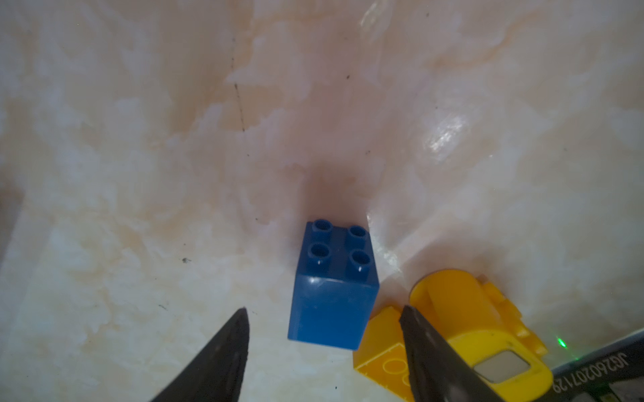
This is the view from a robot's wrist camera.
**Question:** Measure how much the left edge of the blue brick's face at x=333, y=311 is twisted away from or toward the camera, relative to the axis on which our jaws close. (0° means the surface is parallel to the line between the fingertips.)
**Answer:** Away from the camera by 3°

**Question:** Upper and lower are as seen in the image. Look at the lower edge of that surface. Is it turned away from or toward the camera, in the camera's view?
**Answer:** Away from the camera

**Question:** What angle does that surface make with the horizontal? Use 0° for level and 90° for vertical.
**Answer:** 1°

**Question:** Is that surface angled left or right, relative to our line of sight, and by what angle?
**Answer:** Left by 1°

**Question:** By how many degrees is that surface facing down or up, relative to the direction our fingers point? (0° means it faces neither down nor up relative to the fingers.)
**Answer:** Up by 1°

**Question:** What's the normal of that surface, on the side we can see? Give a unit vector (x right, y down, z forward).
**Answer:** (-0.05, 0.46, -0.88)

